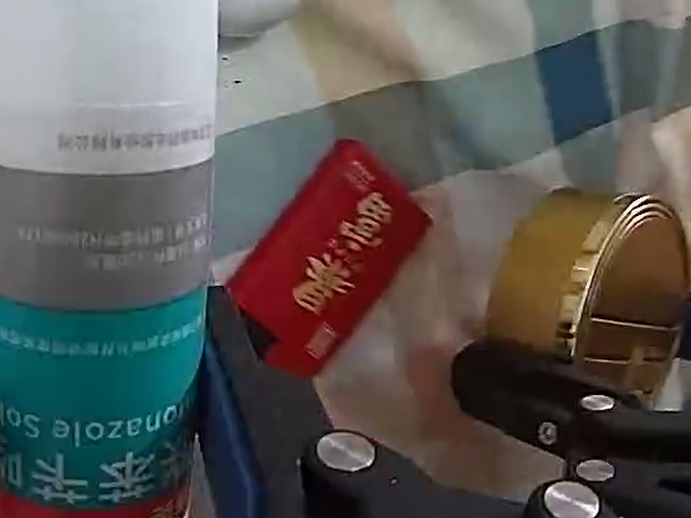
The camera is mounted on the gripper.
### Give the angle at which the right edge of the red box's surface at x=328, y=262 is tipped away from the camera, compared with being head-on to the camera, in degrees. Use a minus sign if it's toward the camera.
29

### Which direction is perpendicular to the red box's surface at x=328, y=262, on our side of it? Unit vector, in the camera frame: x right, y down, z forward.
(0.49, 0.18, -0.85)

